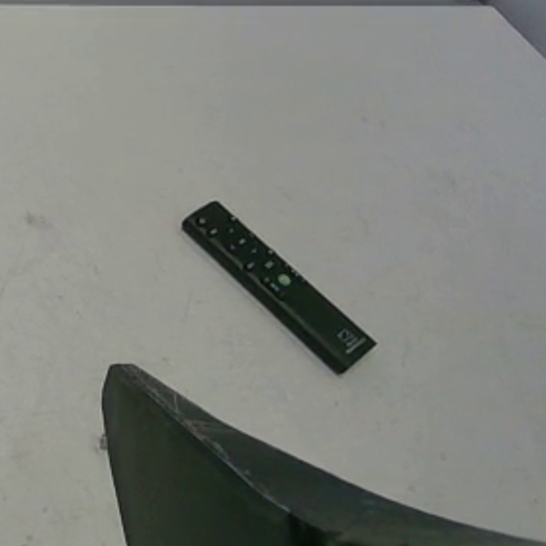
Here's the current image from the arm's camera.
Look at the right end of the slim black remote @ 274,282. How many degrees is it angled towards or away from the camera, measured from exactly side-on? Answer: towards by 8°
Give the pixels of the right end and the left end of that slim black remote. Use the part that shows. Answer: 357,360 and 196,208
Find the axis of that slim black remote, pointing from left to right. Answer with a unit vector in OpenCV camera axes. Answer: (0.70, 0.70, -0.15)
